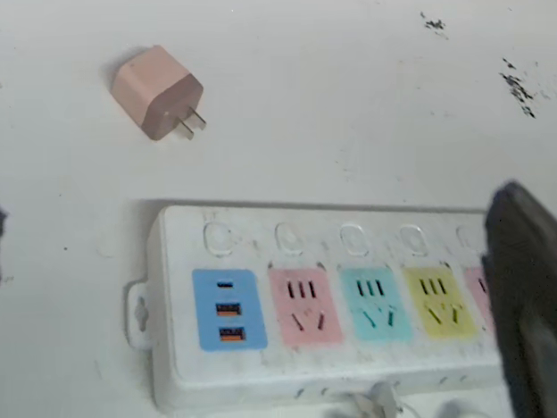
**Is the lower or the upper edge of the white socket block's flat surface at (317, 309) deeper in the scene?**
Upper

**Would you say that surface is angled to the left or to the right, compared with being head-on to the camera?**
Right

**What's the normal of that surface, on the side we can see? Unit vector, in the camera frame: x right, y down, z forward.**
[0.38, -0.52, -0.76]

